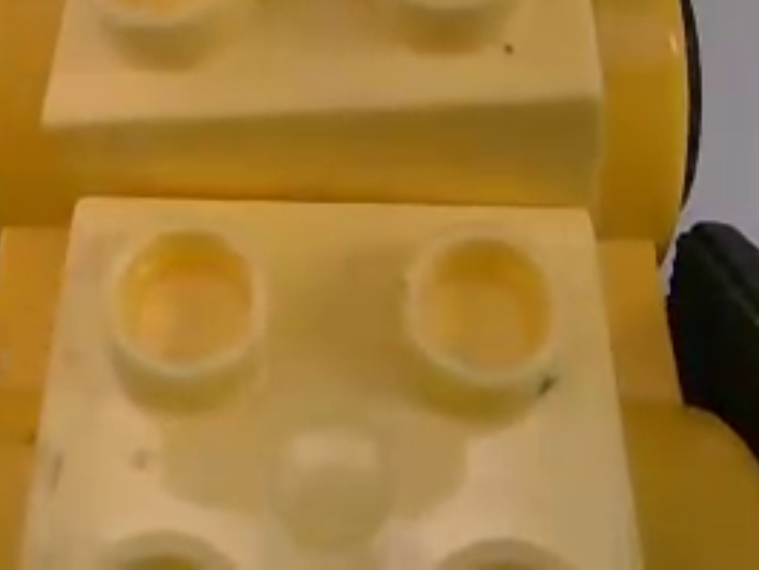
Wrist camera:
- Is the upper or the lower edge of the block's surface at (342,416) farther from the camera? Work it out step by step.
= Normal (right, down, forward): [0.02, -0.34, -0.94]
Result: the upper edge
